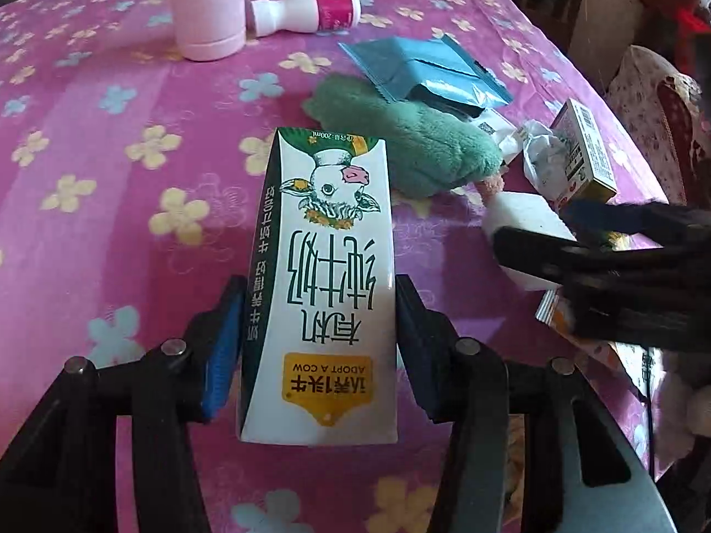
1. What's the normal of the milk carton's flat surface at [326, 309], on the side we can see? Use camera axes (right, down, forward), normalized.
x=0.22, y=-0.29, z=-0.93
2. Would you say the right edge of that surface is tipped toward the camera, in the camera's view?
no
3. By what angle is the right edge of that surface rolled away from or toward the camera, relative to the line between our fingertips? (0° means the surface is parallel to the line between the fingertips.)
6 degrees away from the camera
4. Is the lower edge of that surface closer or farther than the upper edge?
closer
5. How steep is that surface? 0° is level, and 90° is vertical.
8 degrees
